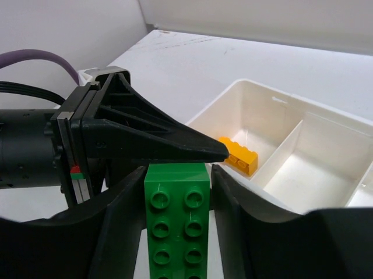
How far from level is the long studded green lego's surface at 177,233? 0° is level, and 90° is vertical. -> 54 degrees.
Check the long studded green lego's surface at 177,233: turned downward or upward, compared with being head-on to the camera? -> Down.
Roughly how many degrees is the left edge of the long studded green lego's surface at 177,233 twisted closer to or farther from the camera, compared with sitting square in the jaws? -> 1 degree closer.
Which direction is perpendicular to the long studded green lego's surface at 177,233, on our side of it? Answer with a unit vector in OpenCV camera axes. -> (0.01, 0.20, -0.98)
